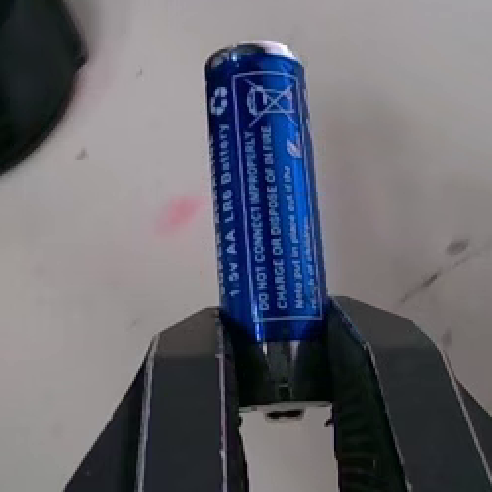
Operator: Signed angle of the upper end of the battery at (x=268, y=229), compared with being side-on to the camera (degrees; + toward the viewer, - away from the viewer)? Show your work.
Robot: Ends: upper (x=247, y=43); lower (x=287, y=410)
Axis, lower to upper (right, down, forward): [-0.09, -0.94, 0.32]
Result: -21
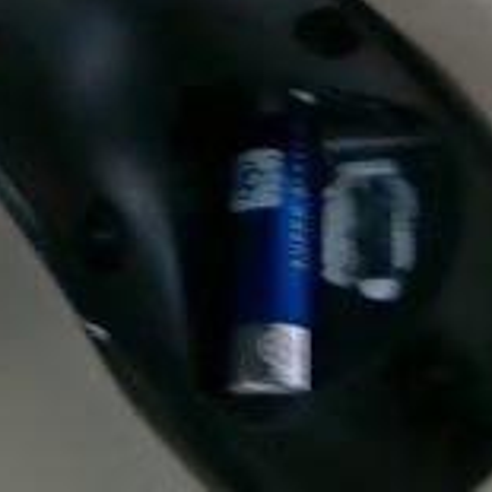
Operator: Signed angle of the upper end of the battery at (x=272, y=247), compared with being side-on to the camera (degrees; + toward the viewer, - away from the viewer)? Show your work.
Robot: Ends: upper (x=272, y=107); lower (x=271, y=398)
Axis, lower to upper (right, down, forward): [0.03, -0.98, 0.20]
Result: -12
